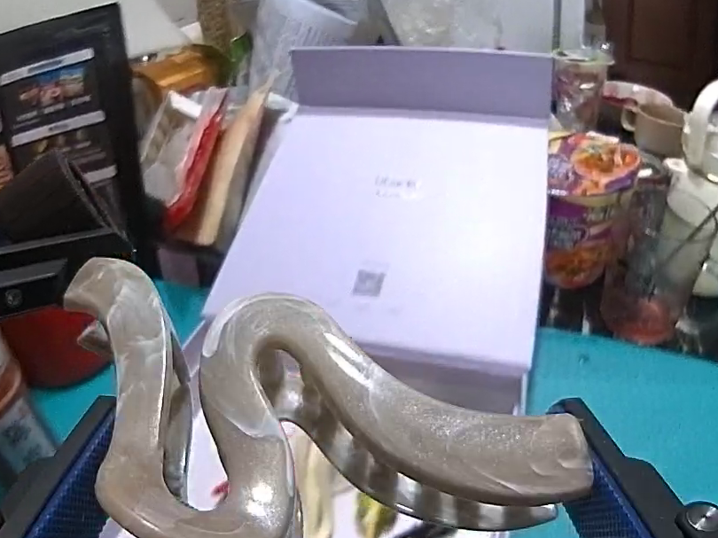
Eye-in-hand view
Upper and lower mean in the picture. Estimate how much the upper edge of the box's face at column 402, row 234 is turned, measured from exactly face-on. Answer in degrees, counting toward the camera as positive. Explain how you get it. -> Normal (right, down, forward): x=-0.17, y=-0.54, z=-0.82
Result: -37
